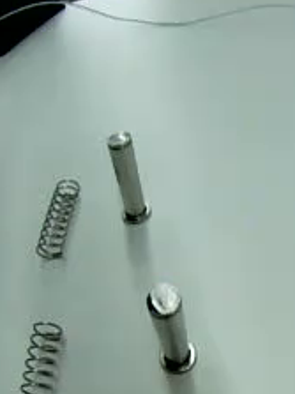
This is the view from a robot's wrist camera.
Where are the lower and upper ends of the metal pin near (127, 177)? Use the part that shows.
(139, 222) and (117, 133)
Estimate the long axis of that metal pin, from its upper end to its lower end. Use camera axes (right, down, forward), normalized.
[0.16, 0.68, 0.71]
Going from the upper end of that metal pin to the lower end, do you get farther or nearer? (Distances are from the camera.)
farther
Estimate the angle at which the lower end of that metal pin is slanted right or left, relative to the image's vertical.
right by 14°
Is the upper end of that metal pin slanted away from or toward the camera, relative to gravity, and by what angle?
0°
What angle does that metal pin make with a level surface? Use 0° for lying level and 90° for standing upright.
89°
